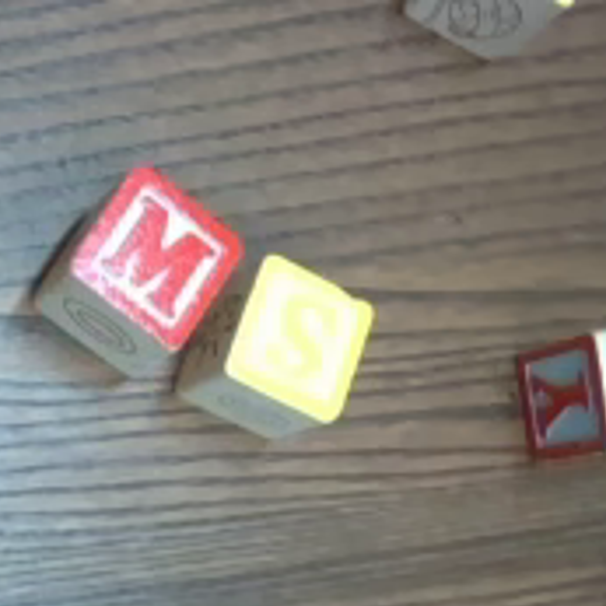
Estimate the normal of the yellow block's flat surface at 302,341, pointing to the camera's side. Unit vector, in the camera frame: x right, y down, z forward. (0.46, -0.22, -0.86)
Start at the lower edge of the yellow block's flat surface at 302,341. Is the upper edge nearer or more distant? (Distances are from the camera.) More distant
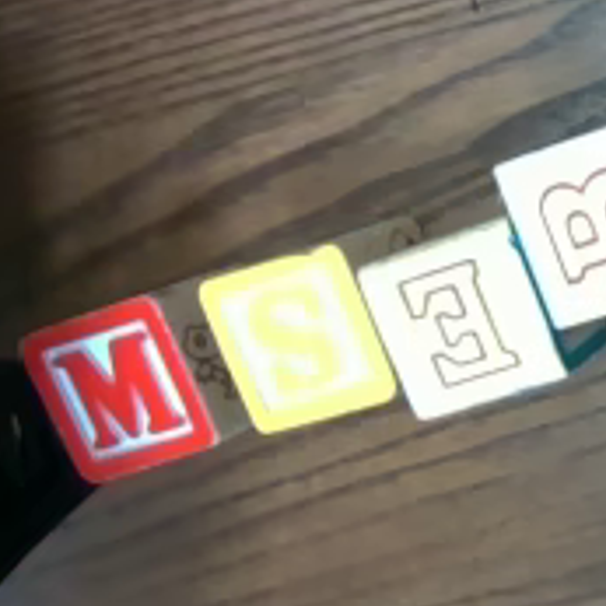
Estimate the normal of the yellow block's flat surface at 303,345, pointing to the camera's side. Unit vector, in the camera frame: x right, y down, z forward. (-0.50, 0.23, -0.83)
